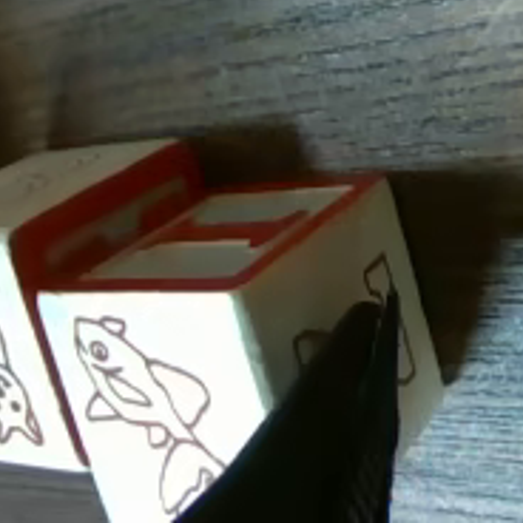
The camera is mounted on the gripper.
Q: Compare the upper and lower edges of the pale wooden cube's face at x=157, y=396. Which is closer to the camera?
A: the upper edge
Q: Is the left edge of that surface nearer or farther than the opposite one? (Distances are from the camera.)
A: farther
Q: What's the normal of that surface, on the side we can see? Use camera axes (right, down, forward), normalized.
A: [-0.56, 0.40, -0.73]
